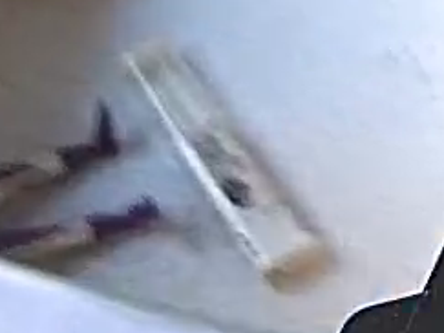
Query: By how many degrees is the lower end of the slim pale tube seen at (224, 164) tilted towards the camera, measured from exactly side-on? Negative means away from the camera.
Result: 31
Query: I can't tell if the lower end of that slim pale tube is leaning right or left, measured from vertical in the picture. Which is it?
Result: right
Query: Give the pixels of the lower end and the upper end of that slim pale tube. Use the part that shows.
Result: (307, 280) and (145, 45)
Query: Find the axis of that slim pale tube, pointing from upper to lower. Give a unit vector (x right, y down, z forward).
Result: x=0.49, y=0.70, z=-0.51
